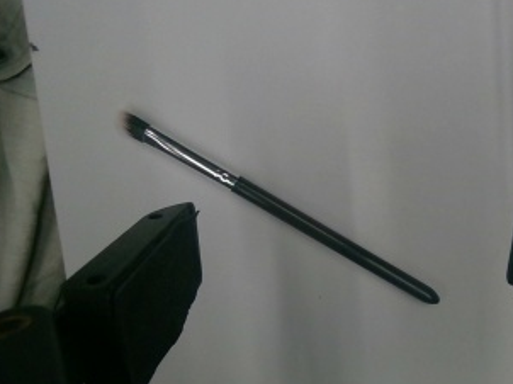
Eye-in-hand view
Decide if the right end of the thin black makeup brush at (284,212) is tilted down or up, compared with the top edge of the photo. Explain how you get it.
Ends: right (438,300); left (121,119)
Result: down
